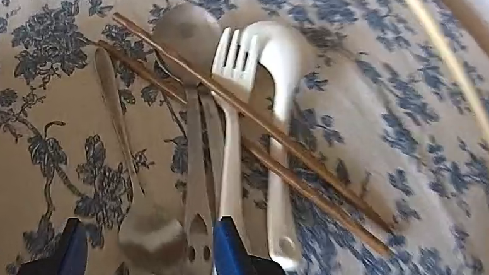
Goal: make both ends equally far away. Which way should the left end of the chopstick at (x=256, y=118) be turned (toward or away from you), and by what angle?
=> Turn it toward me by 4°
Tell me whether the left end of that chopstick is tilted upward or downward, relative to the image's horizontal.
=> Upward
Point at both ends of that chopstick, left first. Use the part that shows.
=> (x=113, y=13) and (x=391, y=230)
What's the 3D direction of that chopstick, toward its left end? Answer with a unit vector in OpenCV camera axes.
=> x=-0.79, y=-0.61, z=0.05
